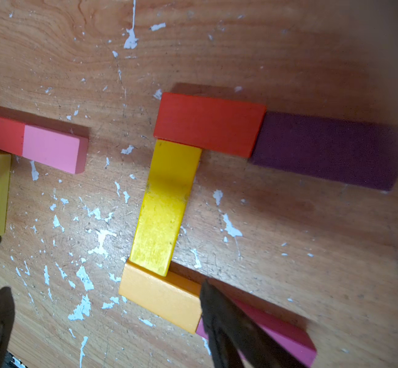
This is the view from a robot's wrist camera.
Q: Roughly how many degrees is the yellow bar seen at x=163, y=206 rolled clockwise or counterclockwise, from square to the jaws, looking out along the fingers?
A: 12° CW.
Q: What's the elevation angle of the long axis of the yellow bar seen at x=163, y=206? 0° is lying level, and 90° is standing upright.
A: 0°.
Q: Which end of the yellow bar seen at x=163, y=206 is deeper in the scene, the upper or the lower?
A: Lower.
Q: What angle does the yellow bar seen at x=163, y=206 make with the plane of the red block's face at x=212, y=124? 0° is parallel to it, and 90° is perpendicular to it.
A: 0°.
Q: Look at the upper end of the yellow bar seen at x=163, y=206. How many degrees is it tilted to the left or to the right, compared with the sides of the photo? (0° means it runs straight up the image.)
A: 15° right.
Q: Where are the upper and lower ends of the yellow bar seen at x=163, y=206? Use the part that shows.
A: x=180, y=143 and x=146, y=269
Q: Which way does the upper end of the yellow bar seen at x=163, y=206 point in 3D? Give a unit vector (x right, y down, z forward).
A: [0.28, -0.95, -0.14]
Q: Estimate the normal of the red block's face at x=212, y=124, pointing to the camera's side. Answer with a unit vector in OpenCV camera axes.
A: [-0.01, 0.14, -0.99]
